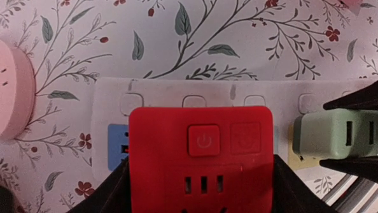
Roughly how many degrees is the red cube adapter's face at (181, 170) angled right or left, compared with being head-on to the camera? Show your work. Normal (right, down, forward): x=0.04, y=-0.04, z=-1.00
Result: 0 degrees
